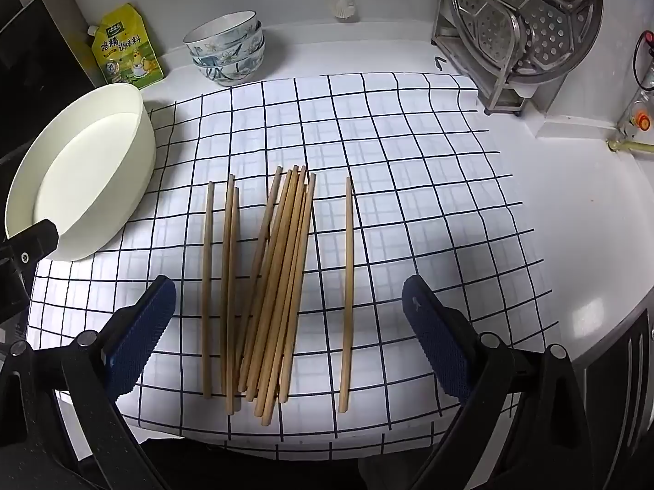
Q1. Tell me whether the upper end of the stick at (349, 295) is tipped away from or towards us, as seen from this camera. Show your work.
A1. Ends: upper (348, 176); lower (342, 412)
Axis, lower to upper (right, down, forward): [0.03, -0.93, 0.36]
Result: away

